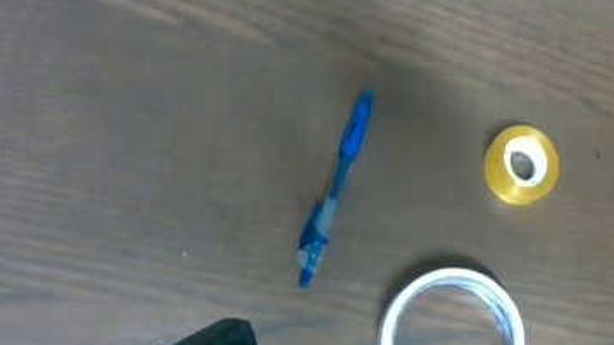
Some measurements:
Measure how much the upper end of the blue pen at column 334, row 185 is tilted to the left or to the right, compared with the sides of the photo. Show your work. Ends: upper column 371, row 91; lower column 296, row 285
Result: 21 deg right
